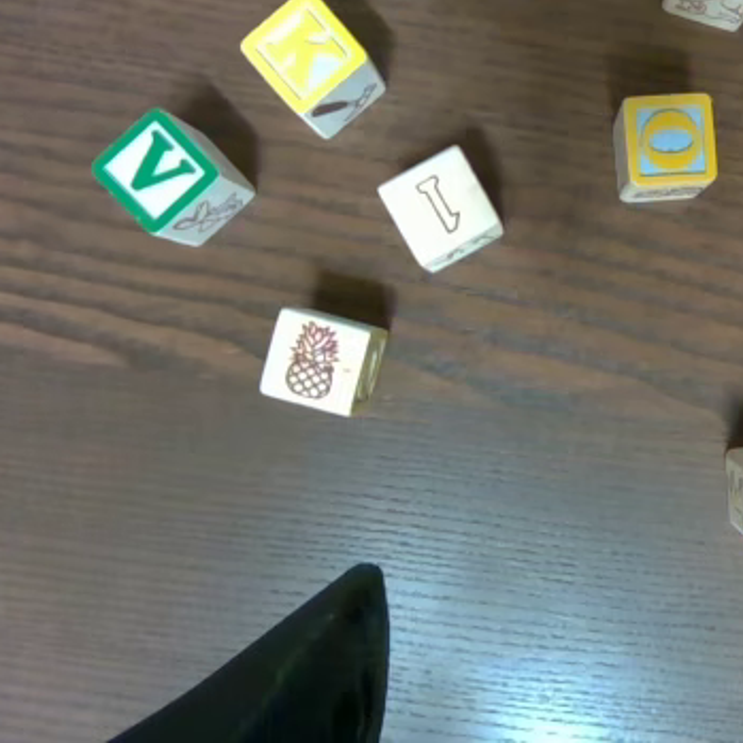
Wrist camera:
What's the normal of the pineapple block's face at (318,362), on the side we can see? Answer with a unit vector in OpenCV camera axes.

x=-0.23, y=0.06, z=-0.97

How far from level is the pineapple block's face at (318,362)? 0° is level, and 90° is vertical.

1 degree

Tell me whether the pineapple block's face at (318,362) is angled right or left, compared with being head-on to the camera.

left

